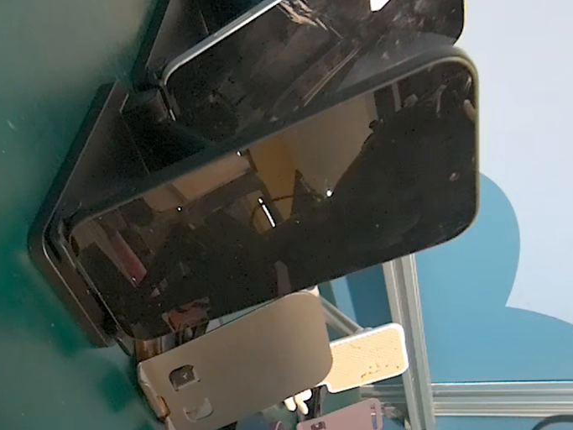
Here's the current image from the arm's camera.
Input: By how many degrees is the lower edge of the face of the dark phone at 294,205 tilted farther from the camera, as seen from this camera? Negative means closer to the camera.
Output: 38
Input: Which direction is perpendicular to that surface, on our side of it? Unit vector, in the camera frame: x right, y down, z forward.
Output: (0.17, 0.62, -0.76)
